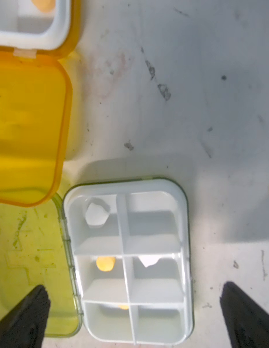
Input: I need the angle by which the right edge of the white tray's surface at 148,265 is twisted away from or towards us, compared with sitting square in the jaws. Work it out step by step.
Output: Normal (right, down, forward): x=-0.12, y=0.19, z=-0.97
Line between the fingertips: x=1.00, y=0.01, z=0.02
Result: 8° towards us
